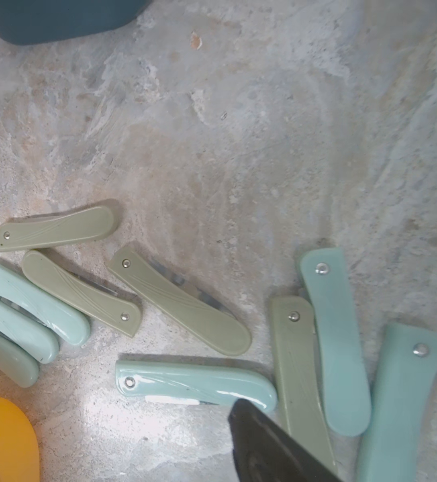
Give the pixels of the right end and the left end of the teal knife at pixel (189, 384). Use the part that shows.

(276, 390) and (115, 378)

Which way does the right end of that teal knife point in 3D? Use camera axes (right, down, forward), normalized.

(0.99, -0.07, 0.10)

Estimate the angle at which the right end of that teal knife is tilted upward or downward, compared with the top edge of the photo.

Downward by 4°.

